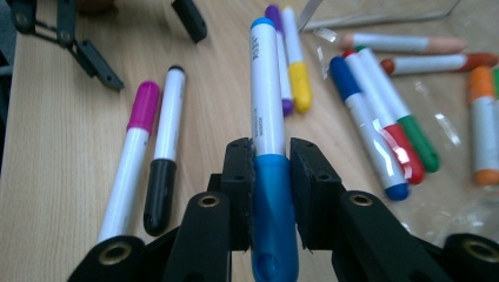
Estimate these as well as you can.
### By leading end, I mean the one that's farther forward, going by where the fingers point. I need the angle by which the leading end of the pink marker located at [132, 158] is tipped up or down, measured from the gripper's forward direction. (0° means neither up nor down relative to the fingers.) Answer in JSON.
{"direction": "up", "degrees": 45}

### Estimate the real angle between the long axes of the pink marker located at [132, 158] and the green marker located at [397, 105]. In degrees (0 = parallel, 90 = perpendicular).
15 degrees

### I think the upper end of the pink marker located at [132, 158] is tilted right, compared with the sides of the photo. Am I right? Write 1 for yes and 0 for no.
1

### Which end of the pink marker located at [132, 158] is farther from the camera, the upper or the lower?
upper

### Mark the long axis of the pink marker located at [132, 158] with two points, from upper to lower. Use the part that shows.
[150, 81] and [111, 243]

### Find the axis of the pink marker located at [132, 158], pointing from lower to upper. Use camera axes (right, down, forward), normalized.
(0.01, -0.88, 0.47)

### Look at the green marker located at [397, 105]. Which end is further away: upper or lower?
upper

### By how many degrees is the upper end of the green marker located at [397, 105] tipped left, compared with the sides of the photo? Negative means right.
32

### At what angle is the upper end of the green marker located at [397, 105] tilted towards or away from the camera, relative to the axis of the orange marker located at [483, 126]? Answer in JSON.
{"direction": "towards", "degrees": 23}

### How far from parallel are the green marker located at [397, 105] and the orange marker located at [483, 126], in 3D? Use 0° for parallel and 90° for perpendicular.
37 degrees

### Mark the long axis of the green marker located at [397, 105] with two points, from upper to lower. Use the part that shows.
[359, 46] and [437, 170]

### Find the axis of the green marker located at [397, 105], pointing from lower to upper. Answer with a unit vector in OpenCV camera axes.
(-0.25, -0.86, 0.44)

